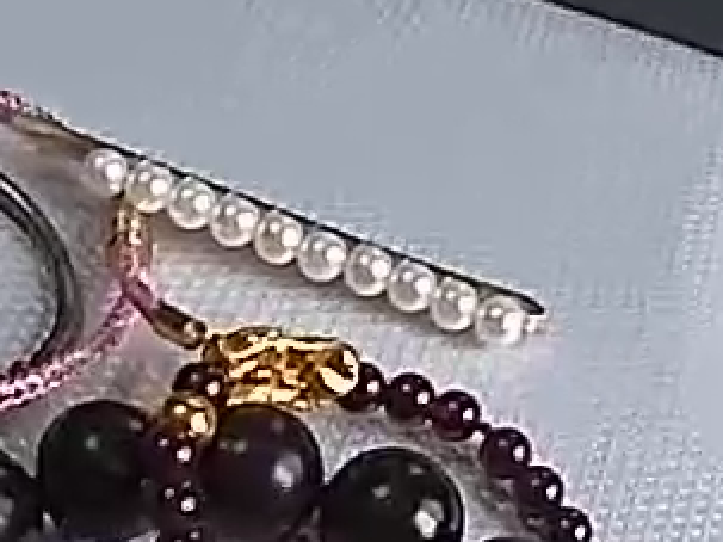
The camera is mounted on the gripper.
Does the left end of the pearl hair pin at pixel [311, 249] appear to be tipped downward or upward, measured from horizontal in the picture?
Up
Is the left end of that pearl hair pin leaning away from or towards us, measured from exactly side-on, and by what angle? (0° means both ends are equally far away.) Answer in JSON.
{"direction": "away", "degrees": 3}
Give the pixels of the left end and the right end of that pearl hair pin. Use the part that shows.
[81, 163] and [541, 336]
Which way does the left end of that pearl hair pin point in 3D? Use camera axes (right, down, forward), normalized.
x=-0.94, y=-0.35, z=0.01
